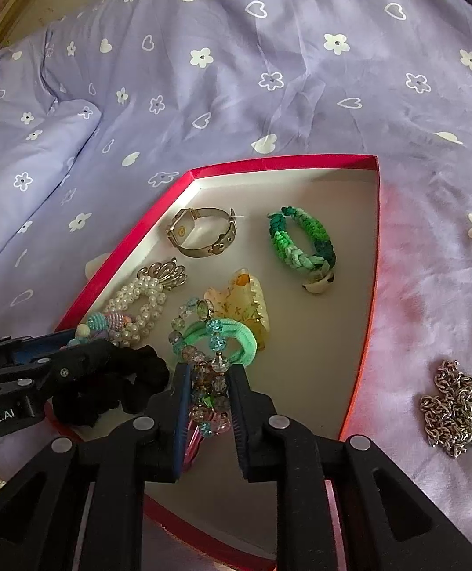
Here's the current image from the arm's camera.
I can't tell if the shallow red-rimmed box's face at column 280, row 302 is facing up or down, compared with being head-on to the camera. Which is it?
up

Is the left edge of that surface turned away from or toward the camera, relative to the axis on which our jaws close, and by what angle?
away by 24°

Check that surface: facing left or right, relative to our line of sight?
left

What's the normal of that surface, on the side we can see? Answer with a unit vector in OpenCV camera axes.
[-0.32, -0.63, -0.70]

